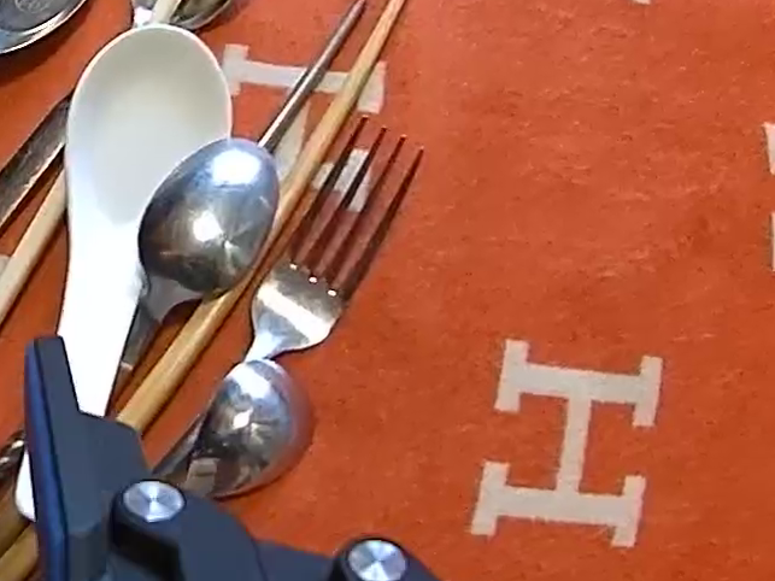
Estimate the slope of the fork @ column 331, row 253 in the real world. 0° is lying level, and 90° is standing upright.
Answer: 2 deg
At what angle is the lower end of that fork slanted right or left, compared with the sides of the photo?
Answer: left by 30 deg
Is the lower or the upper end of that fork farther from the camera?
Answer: the upper end
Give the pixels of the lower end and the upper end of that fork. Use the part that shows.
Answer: column 259, row 371 and column 397, row 132
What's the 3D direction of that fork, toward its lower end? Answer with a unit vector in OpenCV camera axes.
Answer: (-0.46, 0.82, -0.34)
